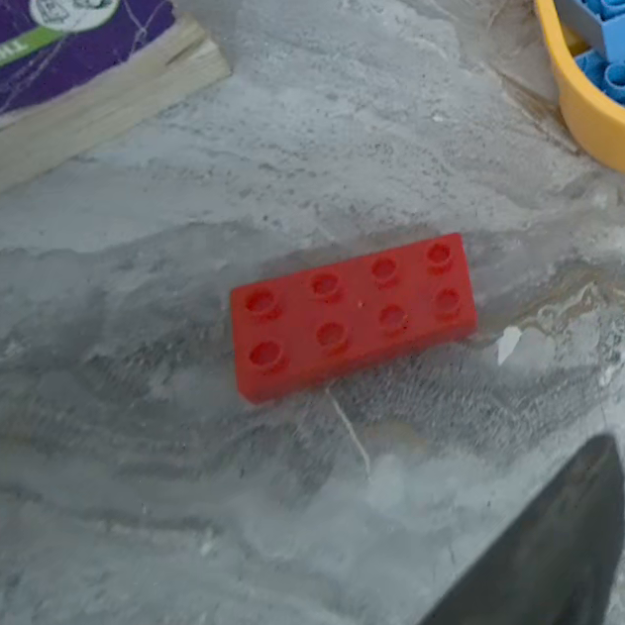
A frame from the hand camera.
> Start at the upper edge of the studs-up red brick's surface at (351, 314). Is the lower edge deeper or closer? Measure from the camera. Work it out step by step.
Normal (right, down, forward): x=-0.15, y=-0.24, z=-0.96
Result: closer
